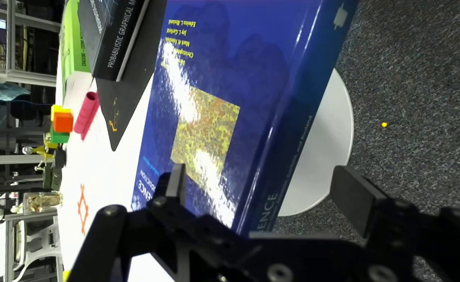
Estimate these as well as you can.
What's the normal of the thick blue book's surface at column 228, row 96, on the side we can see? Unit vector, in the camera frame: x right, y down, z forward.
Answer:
x=-0.73, y=-0.02, z=-0.68
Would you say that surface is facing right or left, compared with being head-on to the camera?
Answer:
Left
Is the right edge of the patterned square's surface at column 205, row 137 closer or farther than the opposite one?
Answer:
Closer
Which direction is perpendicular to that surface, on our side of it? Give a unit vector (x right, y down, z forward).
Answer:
x=-0.74, y=-0.02, z=-0.67
